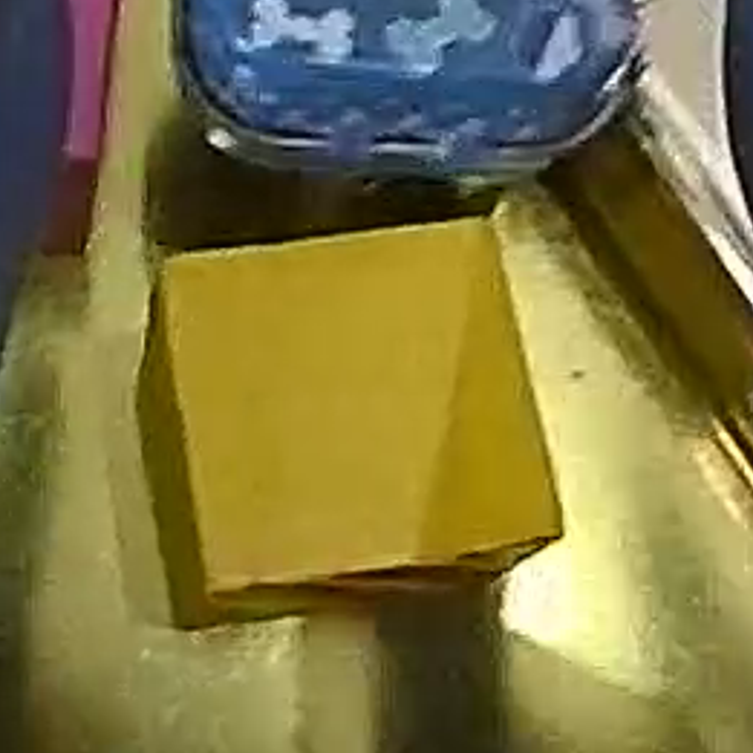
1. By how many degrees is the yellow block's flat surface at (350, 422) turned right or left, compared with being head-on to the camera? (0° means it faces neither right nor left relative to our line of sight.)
4 deg right
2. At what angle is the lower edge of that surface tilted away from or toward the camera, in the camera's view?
5 deg toward
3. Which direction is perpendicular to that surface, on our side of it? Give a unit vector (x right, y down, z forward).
(0.08, -0.12, -0.99)
